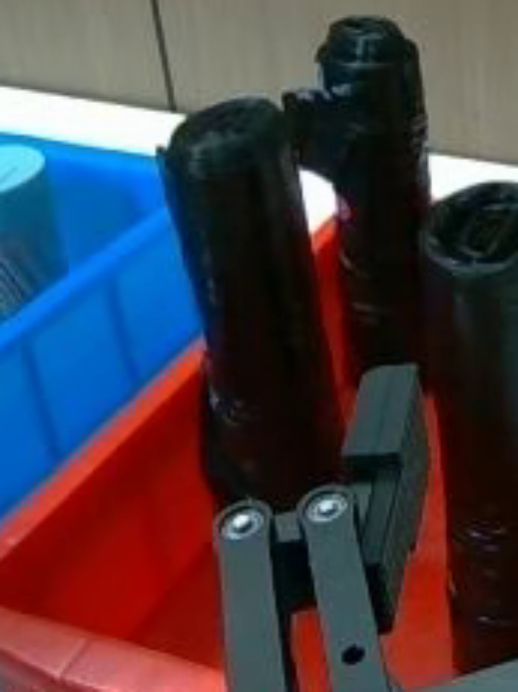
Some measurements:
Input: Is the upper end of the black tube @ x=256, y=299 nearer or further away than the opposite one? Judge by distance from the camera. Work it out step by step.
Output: Ends: upper x=227, y=100; lower x=287, y=508
Axis, lower to upper (right, down, forward): [-0.15, -0.84, -0.52]
Result: Nearer.
